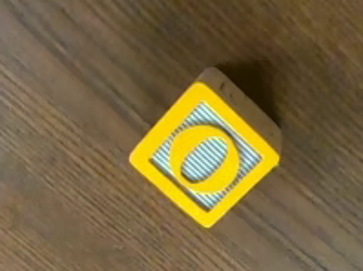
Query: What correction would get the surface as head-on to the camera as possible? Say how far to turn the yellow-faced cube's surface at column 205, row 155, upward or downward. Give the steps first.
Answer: Normal (right, down, forward): [-0.15, 0.22, -0.96]
Result: turn it 15 deg up
